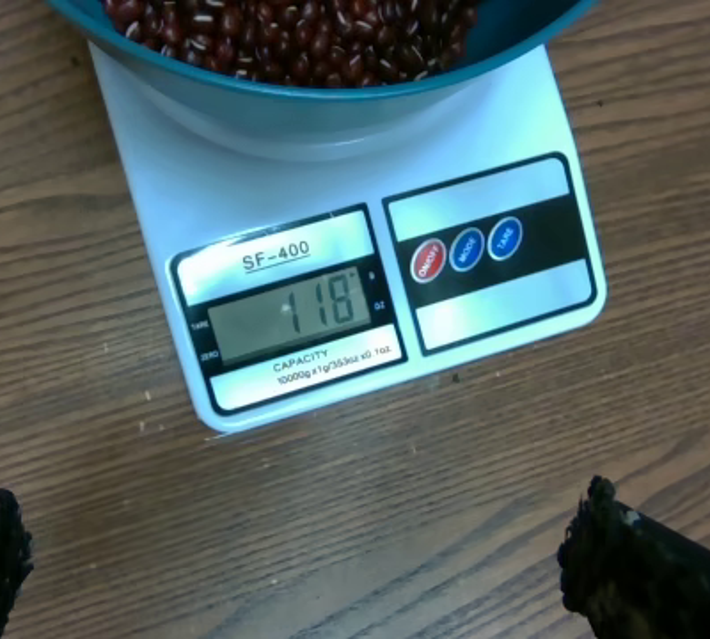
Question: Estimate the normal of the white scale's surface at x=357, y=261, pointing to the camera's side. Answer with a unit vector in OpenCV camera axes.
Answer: [0.19, 0.04, -0.98]

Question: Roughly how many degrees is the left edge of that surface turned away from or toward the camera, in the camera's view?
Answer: Toward by 11°

